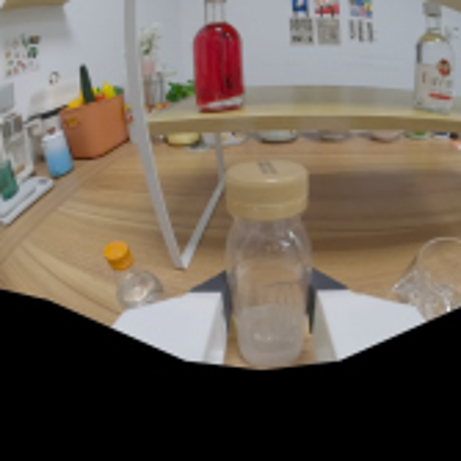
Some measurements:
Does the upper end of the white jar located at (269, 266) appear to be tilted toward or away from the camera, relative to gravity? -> Away.
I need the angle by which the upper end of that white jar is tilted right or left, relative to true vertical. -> 0 degrees.
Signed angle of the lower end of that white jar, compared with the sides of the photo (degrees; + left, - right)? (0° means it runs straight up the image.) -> -2
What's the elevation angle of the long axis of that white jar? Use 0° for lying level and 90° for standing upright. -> 72 degrees.
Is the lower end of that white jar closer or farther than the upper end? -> Farther.
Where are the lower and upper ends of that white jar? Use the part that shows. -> (273, 366) and (265, 162)
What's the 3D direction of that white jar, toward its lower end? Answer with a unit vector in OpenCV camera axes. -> (0.07, 0.93, 0.37)
